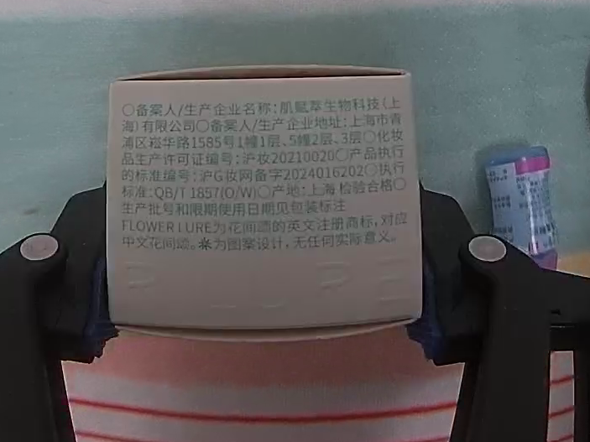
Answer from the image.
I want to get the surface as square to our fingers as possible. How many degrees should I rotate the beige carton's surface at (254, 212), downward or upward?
Turn it 37° down.
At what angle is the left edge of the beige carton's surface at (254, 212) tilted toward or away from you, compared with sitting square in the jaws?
1° away.
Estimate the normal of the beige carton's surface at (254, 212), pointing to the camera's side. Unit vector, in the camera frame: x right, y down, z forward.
[0.06, 0.02, -1.00]
